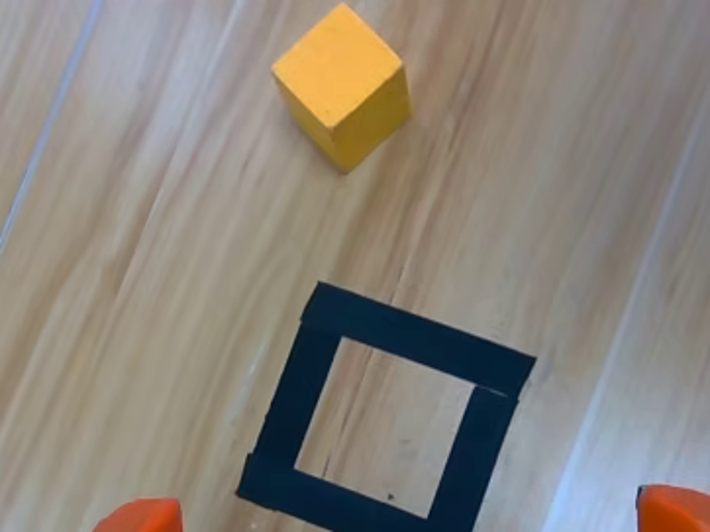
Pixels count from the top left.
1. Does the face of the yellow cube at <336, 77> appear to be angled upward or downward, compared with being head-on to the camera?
Up.
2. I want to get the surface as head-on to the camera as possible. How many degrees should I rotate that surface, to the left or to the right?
Turn it 9 degrees right.
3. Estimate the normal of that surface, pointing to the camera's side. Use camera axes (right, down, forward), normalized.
x=-0.11, y=-0.32, z=-0.94
